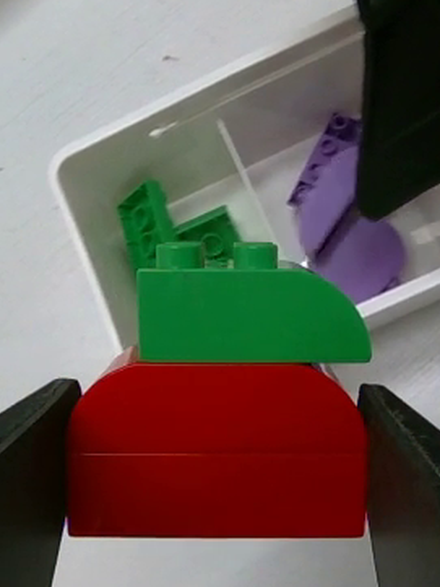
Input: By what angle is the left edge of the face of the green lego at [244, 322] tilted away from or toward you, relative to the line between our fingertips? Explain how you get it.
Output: Normal (right, down, forward): [-0.03, 0.07, -1.00]
Line between the fingertips: [1.00, 0.00, -0.04]
Result: 1 deg toward me.
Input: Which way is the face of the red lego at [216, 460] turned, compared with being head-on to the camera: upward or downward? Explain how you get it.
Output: Normal (right, down, forward): [-0.03, 0.10, -0.99]
Result: Downward.
